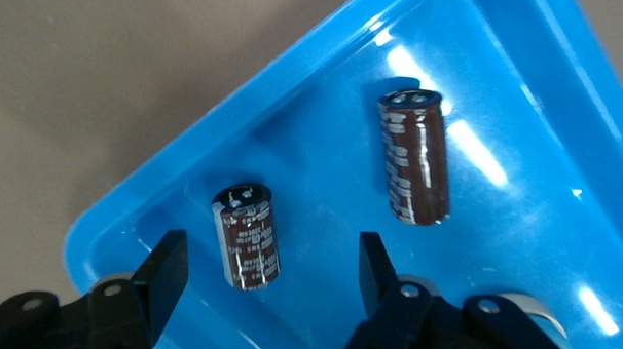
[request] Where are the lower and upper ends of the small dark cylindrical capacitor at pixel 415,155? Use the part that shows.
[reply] 419,224 and 411,89
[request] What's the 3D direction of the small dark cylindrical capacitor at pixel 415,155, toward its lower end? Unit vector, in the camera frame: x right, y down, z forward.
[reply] x=0.14, y=0.87, z=0.48
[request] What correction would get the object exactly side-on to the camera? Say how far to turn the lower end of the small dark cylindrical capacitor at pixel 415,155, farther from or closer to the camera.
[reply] turn it closer to the camera by 28 degrees
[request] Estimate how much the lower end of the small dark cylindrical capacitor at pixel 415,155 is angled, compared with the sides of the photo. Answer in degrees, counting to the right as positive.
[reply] 3
